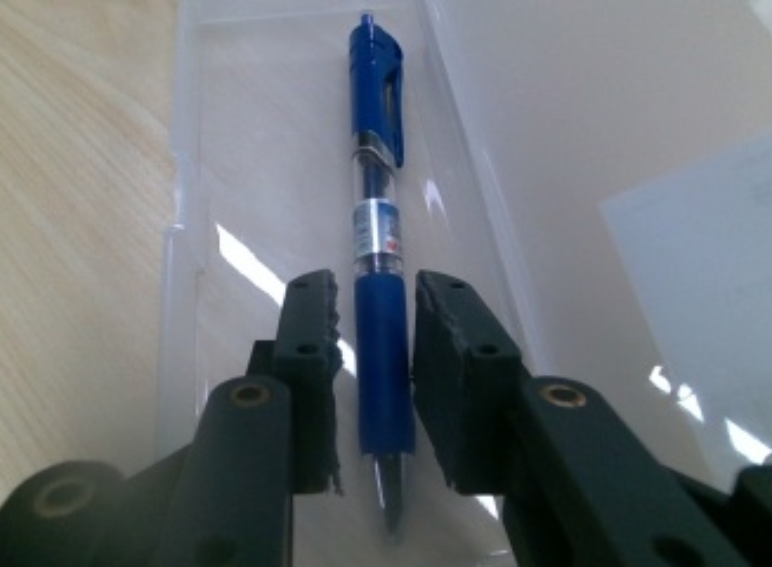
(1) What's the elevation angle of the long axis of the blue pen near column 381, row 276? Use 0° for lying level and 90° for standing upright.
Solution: 0 deg
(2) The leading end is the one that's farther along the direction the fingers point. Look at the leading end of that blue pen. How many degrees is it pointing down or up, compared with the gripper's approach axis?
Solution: Up by 45 deg
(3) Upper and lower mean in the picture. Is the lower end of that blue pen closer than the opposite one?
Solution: Yes
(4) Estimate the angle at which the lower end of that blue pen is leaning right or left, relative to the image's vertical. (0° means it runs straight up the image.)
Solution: Right by 2 deg
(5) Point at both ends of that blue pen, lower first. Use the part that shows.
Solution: column 388, row 537 and column 372, row 14
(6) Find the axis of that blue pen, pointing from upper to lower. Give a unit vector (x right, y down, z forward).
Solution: [0.03, 0.89, -0.45]
